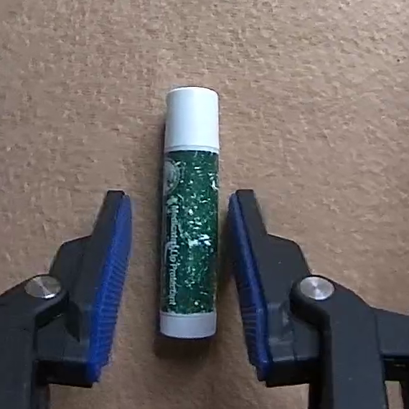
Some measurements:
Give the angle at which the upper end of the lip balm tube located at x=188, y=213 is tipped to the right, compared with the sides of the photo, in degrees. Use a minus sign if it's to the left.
2
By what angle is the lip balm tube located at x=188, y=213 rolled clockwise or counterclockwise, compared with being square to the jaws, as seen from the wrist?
Clockwise by 2°.
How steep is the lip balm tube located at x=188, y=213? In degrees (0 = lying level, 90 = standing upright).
1°.
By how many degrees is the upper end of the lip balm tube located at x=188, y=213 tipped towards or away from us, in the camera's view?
Away from us by 1°.
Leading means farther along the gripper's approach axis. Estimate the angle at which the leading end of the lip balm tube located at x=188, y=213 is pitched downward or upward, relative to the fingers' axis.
Upward by 58°.
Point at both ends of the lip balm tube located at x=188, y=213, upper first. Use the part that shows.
x=191, y=86 and x=184, y=339
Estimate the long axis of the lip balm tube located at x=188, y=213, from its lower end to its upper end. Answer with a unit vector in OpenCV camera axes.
[0.02, -1.00, 0.04]
